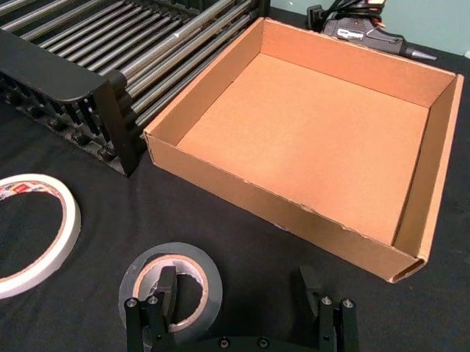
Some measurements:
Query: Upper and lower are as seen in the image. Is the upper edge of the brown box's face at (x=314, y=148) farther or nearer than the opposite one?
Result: farther
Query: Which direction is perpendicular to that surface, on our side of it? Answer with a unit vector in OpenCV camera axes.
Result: (0.03, -0.60, -0.80)
